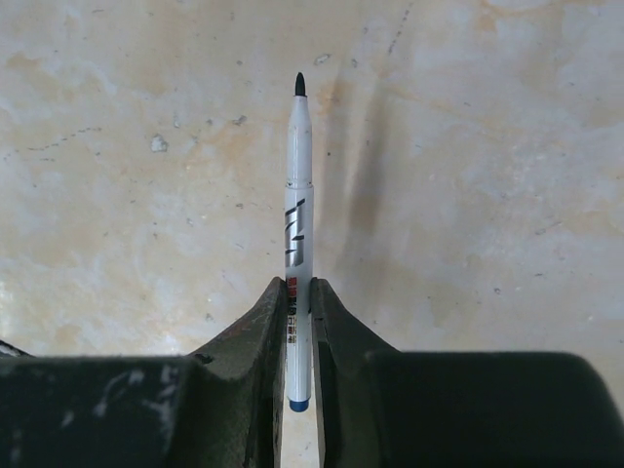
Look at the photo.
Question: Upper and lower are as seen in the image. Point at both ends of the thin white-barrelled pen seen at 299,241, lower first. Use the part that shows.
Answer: 297,411 and 300,73

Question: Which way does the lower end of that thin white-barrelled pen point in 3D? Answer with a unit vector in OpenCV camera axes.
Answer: [-0.02, 0.97, 0.24]

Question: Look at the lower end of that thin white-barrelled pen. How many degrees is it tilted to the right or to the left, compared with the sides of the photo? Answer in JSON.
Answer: {"direction": "left", "degrees": 1}

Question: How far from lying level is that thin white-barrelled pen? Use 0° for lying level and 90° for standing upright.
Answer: 3°.

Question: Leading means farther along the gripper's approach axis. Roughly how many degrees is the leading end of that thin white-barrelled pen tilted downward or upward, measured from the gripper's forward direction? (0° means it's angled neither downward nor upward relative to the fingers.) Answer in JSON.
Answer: {"direction": "up", "degrees": 54}

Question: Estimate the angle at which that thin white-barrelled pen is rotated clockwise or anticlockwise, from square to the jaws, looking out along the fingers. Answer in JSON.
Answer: {"direction": "none", "degrees": 0}

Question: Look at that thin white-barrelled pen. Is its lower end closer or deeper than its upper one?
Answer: Deeper.

